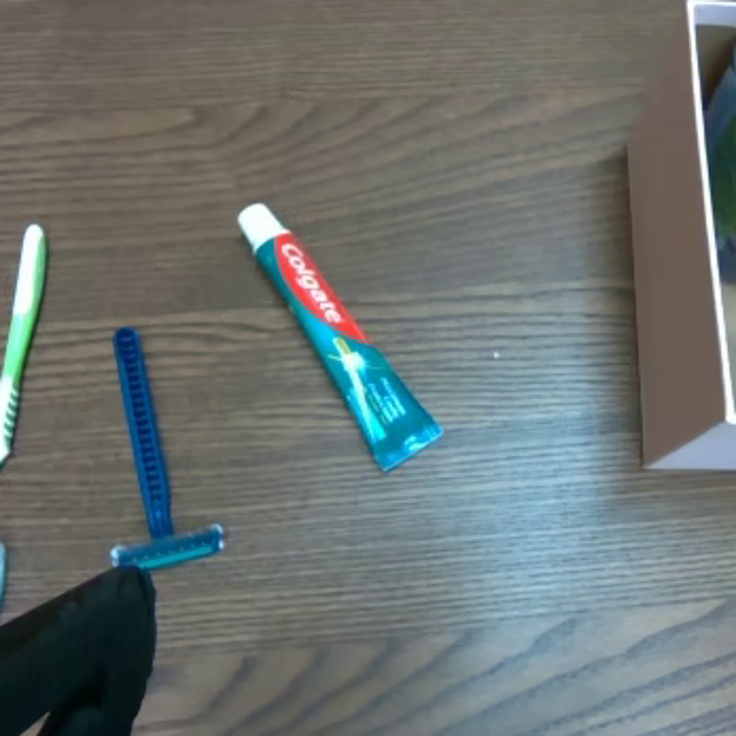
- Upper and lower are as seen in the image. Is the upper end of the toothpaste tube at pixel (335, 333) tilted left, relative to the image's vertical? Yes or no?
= yes
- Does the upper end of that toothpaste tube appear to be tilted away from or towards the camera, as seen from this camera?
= away from the camera
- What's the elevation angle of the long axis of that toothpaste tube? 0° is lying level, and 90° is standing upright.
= 4 degrees
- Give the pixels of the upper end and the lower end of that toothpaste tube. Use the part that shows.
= (249, 206) and (416, 453)
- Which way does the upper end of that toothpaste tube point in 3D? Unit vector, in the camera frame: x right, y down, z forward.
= [-0.54, -0.81, 0.25]
